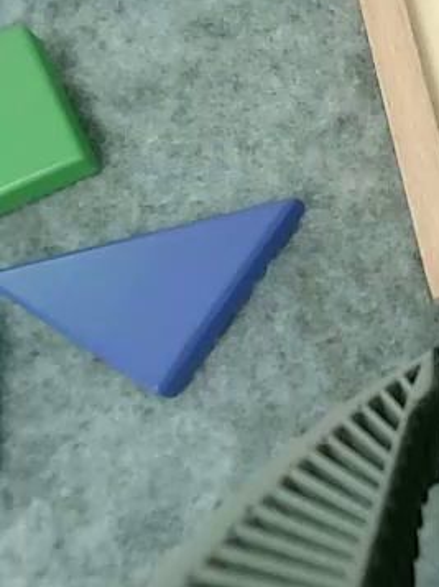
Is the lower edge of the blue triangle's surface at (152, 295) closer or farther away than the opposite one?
closer
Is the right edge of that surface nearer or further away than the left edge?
nearer
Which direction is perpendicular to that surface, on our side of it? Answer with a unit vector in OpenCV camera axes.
(-0.36, -0.20, -0.91)
